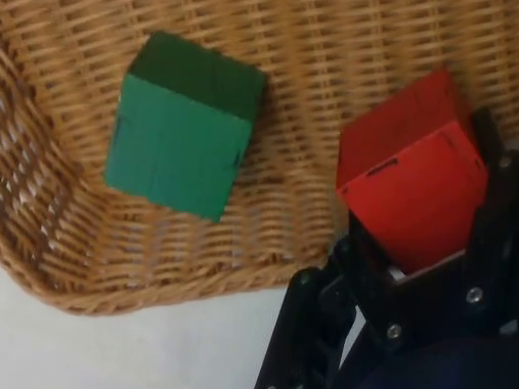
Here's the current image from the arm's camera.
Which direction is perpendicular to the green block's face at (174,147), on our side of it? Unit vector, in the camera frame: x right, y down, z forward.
x=-0.11, y=0.49, z=-0.86
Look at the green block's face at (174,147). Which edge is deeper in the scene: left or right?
The left edge.
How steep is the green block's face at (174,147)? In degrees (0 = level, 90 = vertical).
5 degrees.
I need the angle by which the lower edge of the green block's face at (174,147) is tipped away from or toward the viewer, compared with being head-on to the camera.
26 degrees away from the viewer.
